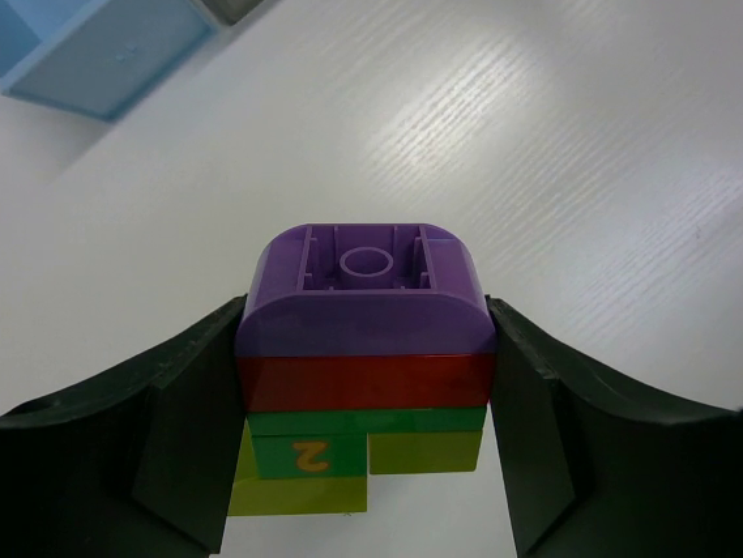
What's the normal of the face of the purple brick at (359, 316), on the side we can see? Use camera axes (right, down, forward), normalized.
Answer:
[0.00, 0.47, -0.88]
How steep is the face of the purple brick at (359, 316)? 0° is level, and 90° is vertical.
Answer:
20°
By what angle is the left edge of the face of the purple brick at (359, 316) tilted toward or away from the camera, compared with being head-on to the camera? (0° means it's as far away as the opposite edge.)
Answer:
2° away
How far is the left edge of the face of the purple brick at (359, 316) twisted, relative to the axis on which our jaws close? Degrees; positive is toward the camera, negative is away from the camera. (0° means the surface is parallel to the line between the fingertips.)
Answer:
2
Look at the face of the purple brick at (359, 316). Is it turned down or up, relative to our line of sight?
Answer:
Down
